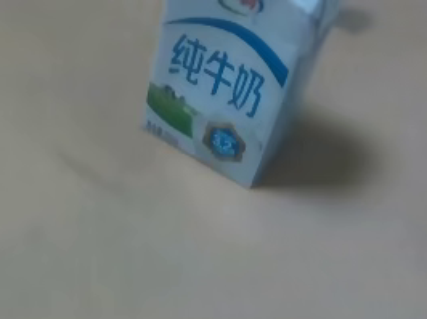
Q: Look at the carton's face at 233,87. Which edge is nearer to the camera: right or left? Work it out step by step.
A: Normal (right, down, forward): [-0.50, 0.59, -0.64]
Result: The right edge
